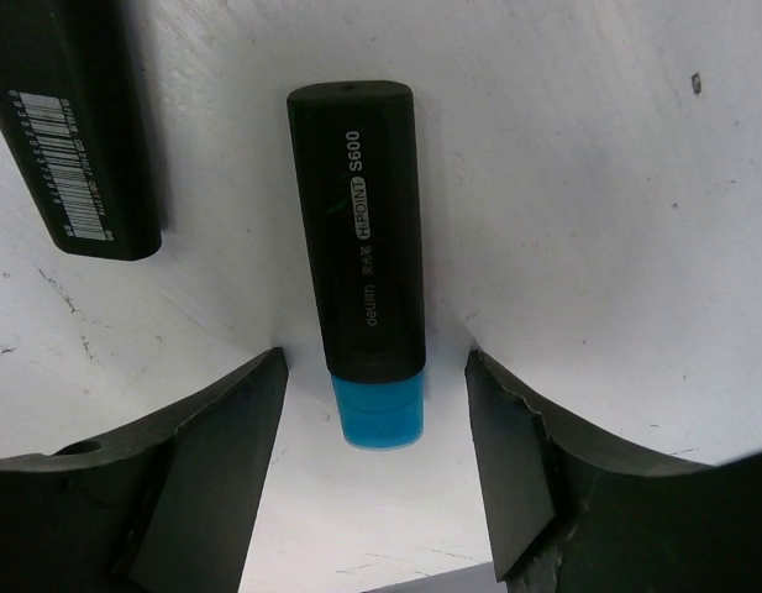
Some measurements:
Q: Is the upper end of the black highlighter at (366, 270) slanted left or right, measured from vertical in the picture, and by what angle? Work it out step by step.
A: Ends: upper (350, 81); lower (382, 449)
Result: 5 deg left.
